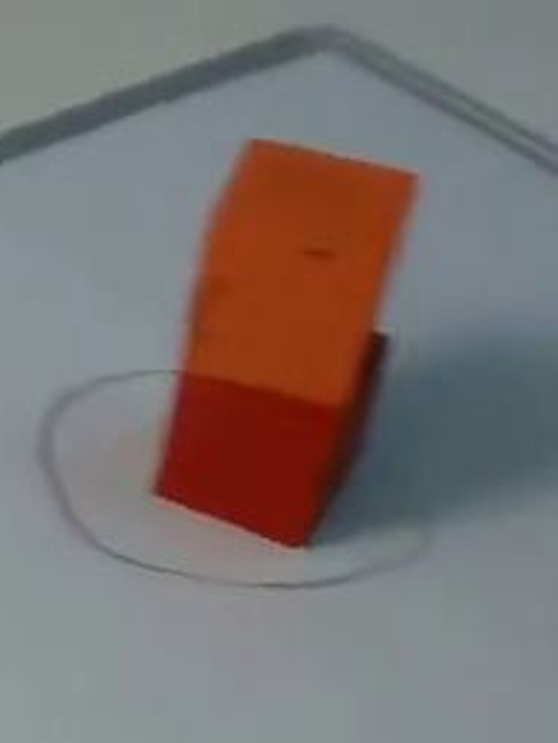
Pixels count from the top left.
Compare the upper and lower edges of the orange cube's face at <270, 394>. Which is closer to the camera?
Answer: Upper.
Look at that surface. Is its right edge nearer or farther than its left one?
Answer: Nearer.
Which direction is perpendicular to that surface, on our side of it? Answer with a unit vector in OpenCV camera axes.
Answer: (-0.31, 0.54, -0.78)
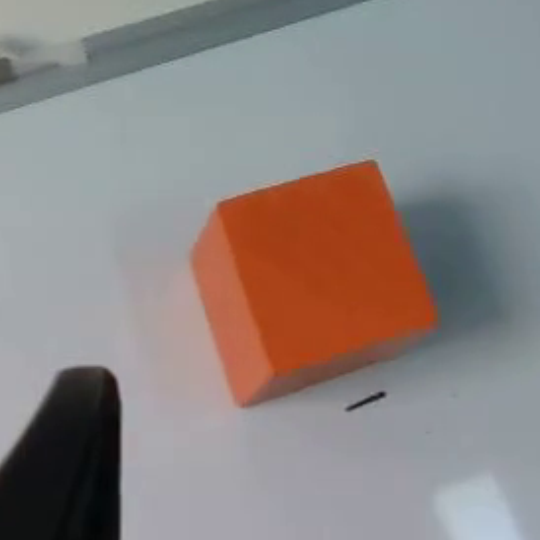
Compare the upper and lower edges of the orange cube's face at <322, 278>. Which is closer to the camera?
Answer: Lower.
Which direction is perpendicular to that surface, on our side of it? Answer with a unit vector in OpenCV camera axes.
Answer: (0.18, -0.33, -0.93)
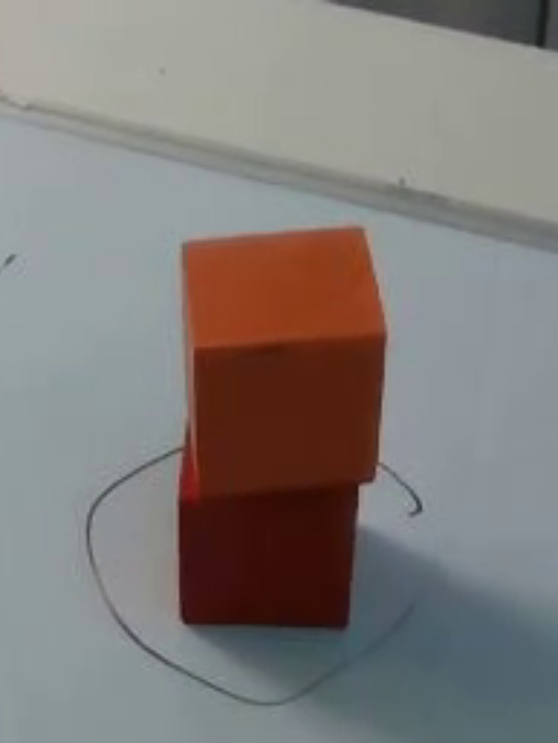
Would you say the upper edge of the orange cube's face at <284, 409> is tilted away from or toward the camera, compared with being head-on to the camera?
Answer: Toward.
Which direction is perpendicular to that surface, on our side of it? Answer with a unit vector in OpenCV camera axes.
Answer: (0.05, 0.54, -0.84)
